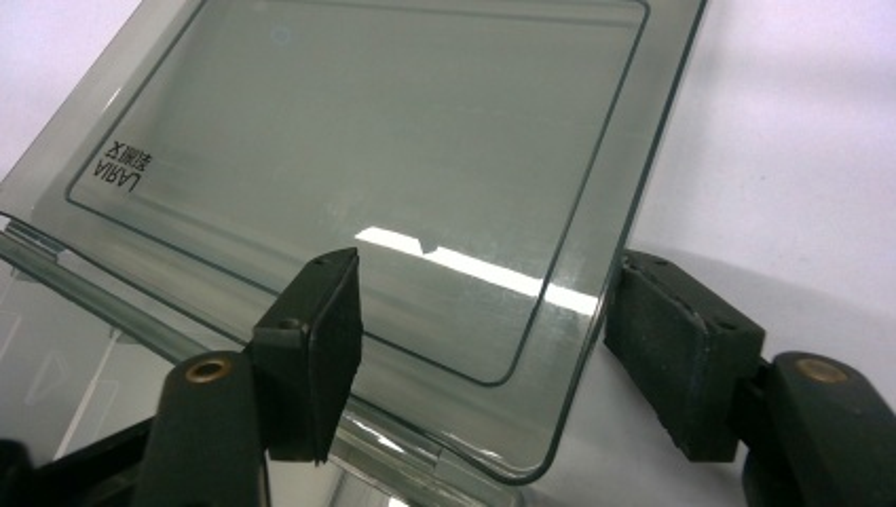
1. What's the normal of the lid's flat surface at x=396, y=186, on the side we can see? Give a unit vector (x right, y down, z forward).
[-0.31, -0.29, -0.90]
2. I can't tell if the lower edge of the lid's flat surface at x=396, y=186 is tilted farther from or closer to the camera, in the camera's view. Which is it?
closer
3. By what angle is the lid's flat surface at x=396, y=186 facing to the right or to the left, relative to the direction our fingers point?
22° left
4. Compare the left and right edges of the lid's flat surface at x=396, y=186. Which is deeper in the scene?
left
